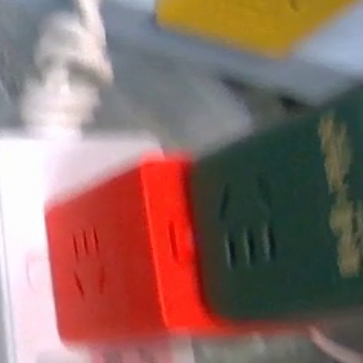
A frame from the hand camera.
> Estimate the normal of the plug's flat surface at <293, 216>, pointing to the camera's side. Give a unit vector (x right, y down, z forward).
x=-0.71, y=-0.06, z=-0.70
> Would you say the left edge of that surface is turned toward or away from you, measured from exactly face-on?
away
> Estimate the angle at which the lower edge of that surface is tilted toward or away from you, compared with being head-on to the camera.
toward by 3°
